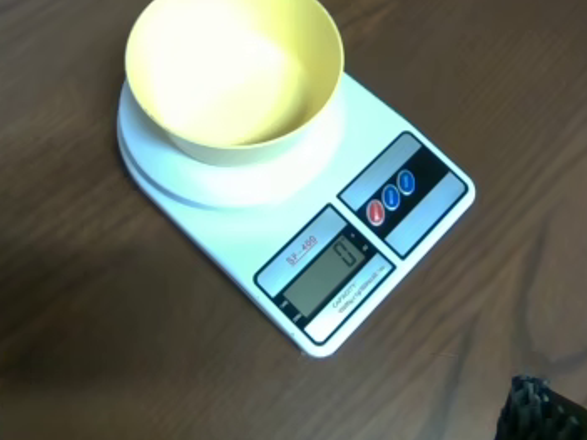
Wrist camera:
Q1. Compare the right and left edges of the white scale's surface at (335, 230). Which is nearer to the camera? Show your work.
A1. Normal (right, down, forward): (0.14, -0.31, -0.94)
Result: The left edge.

